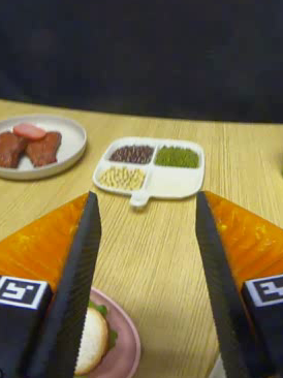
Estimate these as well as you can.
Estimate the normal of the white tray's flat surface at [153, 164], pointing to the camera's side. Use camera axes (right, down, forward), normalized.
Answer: [-0.04, -0.71, -0.70]
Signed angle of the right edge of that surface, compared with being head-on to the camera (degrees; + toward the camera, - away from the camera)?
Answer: 2
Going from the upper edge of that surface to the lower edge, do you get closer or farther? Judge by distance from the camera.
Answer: Closer
